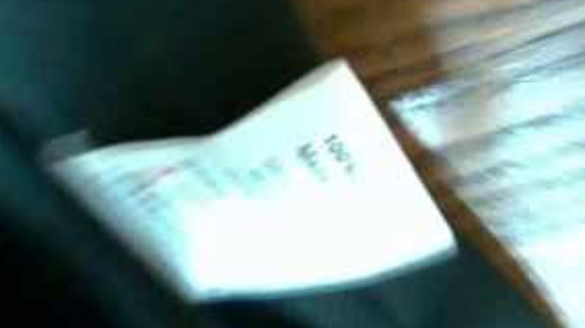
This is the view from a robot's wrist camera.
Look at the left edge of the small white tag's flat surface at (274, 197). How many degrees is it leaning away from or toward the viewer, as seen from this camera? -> 3° away
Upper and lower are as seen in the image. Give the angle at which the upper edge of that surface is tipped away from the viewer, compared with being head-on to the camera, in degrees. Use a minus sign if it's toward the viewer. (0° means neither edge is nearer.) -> -39
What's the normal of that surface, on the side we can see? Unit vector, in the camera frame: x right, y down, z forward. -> [-0.03, 0.59, -0.81]
